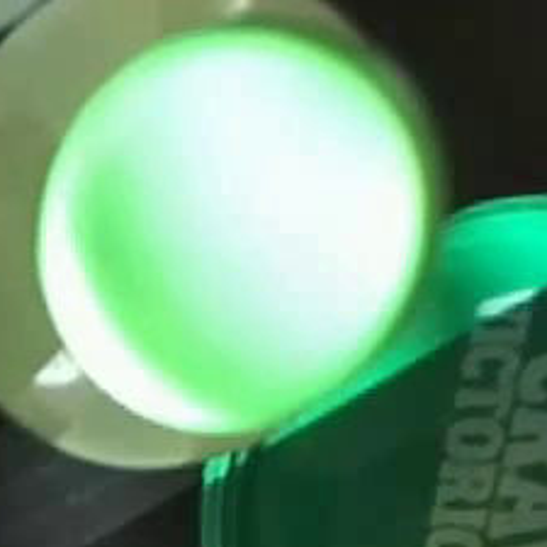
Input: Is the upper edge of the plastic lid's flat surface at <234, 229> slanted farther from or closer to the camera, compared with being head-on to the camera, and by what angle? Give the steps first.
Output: Normal (right, down, forward): (0.08, 0.07, -0.99)
Result: 3° closer
